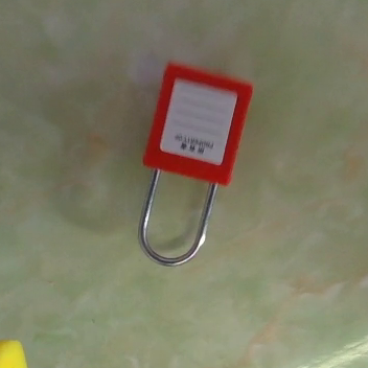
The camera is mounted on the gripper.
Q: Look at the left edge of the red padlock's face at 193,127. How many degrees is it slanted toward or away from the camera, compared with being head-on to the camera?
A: 2 degrees toward
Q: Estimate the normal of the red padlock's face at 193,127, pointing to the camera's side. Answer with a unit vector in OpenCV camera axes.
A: x=0.01, y=0.00, z=-1.00
